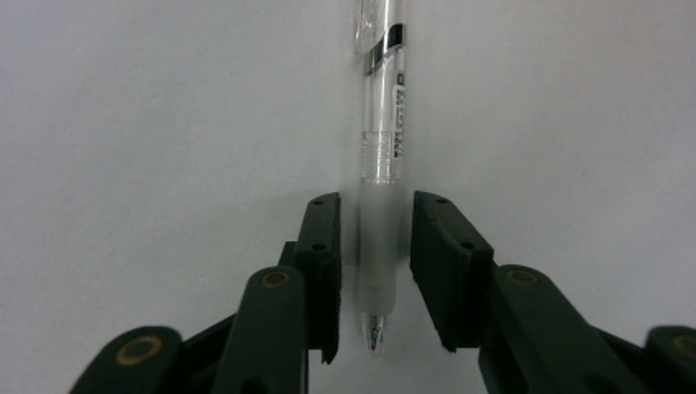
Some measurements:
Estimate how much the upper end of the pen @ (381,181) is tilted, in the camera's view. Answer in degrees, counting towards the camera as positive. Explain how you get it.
Ends: upper (387,0); lower (374,355)
Axis, lower to upper (right, down, forward): x=0.03, y=-0.99, z=-0.12
Result: 5
